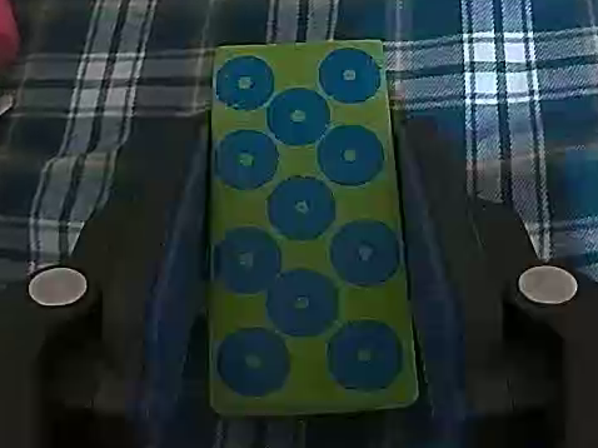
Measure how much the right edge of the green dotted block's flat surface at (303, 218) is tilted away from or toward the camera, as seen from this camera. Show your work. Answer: Normal (right, down, forward): [-0.07, -0.25, -0.97]
Result: Toward the camera by 4 deg.
